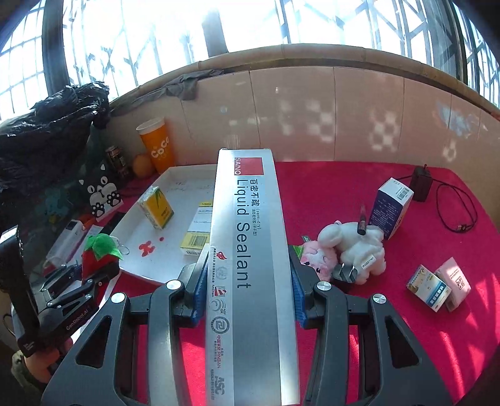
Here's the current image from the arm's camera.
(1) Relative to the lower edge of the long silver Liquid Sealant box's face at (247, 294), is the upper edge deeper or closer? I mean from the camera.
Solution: Deeper.
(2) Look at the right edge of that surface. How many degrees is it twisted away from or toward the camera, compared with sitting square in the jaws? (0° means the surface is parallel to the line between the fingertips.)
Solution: Away by 2°.
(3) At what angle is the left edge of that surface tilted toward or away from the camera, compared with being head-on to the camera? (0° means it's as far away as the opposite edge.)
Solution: Toward by 2°.
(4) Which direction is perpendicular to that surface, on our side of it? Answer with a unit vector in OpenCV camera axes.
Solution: [0.04, -0.67, -0.74]
